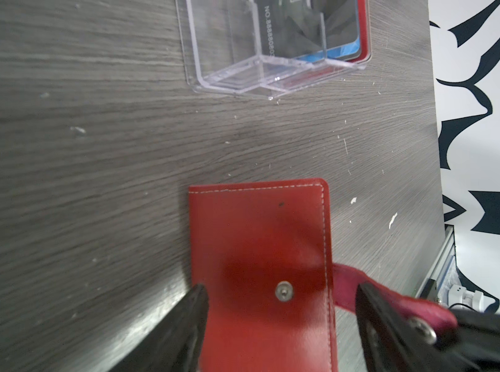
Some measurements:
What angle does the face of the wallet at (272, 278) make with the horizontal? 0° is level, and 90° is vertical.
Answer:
52 deg
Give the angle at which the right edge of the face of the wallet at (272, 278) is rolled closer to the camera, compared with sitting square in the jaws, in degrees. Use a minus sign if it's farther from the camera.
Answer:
12
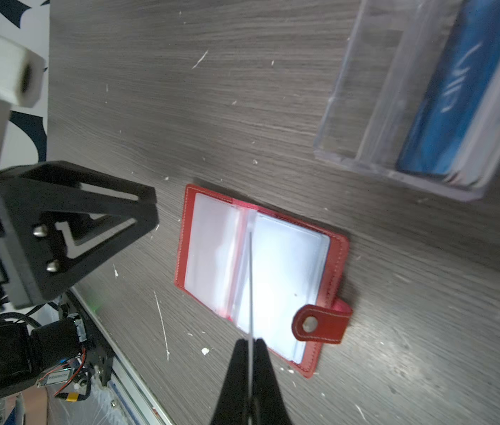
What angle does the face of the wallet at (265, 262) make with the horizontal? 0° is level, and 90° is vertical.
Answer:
4 deg
